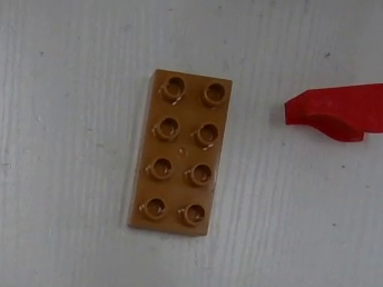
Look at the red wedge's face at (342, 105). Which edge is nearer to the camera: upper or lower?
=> The lower edge
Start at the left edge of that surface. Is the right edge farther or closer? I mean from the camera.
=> Farther
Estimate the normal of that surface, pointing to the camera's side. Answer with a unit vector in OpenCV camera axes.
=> x=0.31, y=-0.22, z=-0.93
